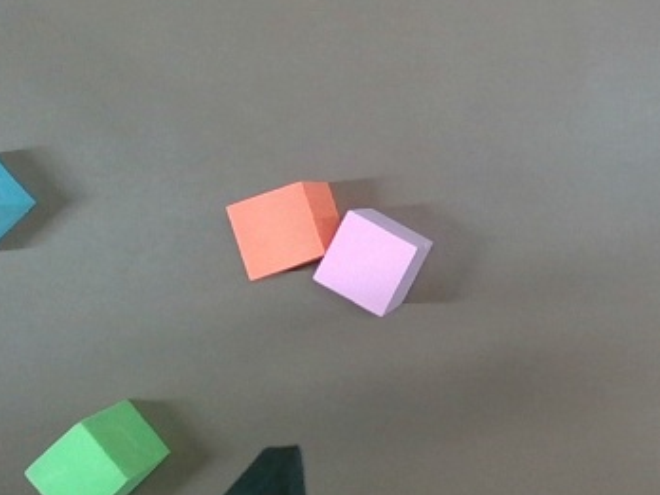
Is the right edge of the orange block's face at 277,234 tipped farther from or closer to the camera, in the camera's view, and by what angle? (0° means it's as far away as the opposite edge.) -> Closer by 25 degrees
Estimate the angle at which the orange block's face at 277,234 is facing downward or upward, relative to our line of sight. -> Down by 4 degrees
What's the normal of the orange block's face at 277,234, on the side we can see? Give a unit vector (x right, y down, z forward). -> x=-0.36, y=0.09, z=-0.93
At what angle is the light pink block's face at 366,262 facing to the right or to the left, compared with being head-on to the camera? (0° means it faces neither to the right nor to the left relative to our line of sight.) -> Left by 18 degrees
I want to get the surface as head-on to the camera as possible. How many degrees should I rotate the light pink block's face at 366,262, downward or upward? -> Turn it up by 5 degrees
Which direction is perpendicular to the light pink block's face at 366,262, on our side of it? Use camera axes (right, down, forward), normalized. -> x=-0.36, y=0.07, z=-0.93
